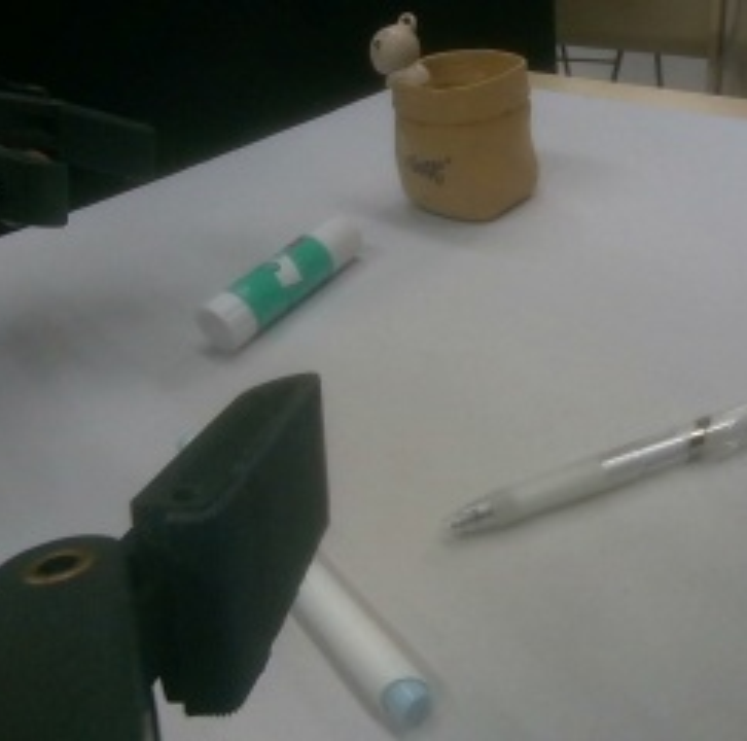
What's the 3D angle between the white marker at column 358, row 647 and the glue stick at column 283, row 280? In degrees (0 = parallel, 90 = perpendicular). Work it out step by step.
Ends: upper column 296, row 577; lower column 421, row 719
Axis, lower to upper (right, down, forward): [-0.53, -0.31, 0.79]
Other ends: right column 355, row 227; left column 208, row 335
Other axis, left to right: [0.61, -0.59, 0.53]
Result: 74°.
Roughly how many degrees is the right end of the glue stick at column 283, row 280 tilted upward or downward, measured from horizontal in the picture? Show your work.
Ends: right column 355, row 227; left column 208, row 335
Result: 36° up.
